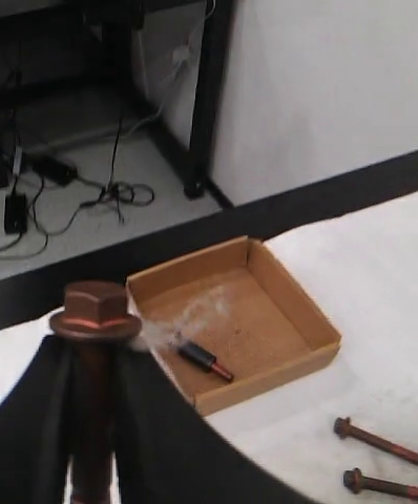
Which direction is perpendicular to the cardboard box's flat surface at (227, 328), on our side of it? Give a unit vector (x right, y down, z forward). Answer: [0.10, -0.68, -0.73]
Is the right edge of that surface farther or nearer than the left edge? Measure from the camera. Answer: farther
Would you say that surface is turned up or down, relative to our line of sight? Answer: up
